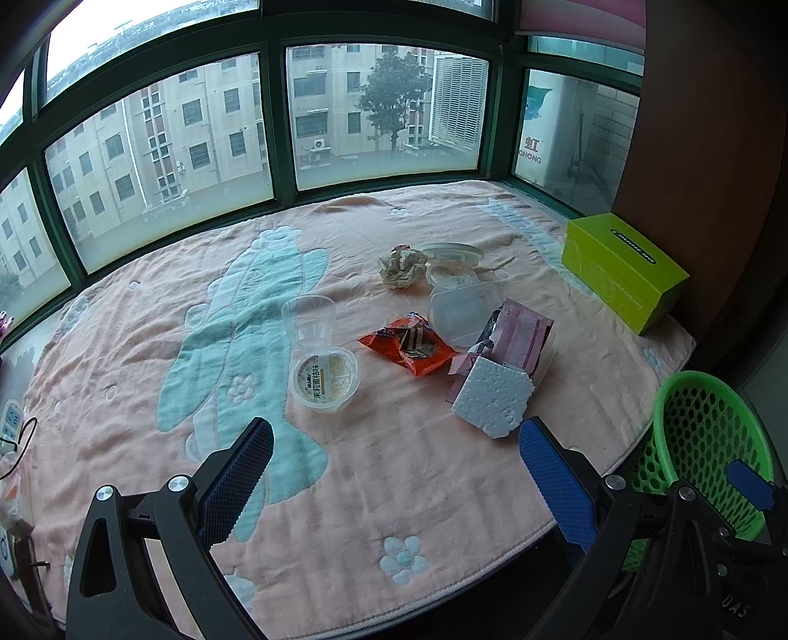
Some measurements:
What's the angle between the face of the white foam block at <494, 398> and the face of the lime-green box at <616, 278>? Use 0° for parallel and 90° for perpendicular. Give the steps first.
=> Normal (right, down, forward): x=-0.24, y=-0.13, z=-0.96
Other normal: x=-0.93, y=0.31, z=-0.18
Result: 69°
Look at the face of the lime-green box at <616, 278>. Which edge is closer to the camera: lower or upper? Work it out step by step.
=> Normal (right, down, forward): x=-0.93, y=0.31, z=-0.18
Result: upper
